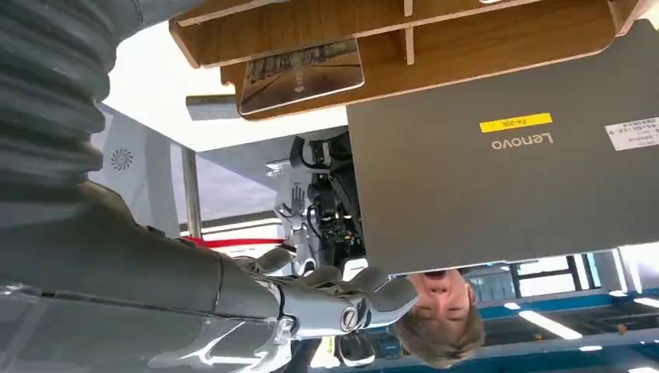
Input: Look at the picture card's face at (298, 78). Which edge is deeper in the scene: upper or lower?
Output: Upper
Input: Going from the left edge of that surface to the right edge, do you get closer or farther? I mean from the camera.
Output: Closer
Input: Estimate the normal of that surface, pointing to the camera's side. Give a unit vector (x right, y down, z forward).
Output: [-0.22, -0.56, -0.80]
